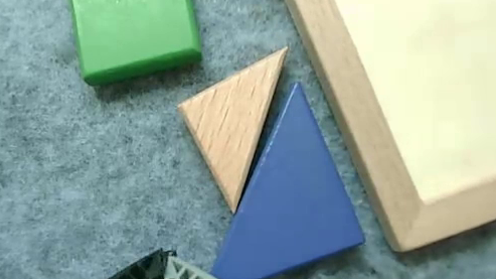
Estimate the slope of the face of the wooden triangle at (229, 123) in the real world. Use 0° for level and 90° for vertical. 1 degree
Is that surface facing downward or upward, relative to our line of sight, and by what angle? Up by 14 degrees
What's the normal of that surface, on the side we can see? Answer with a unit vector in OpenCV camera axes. (0.02, -0.21, -0.98)
